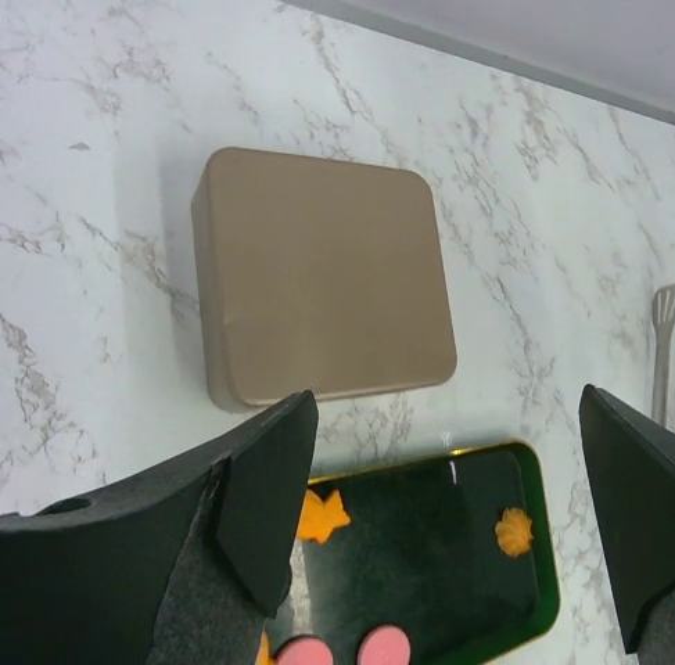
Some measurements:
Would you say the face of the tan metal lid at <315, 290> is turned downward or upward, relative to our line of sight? upward
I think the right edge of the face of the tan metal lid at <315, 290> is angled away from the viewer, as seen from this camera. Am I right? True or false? true
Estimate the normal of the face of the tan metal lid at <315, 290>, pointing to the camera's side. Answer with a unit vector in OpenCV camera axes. [0.36, -0.19, -0.92]
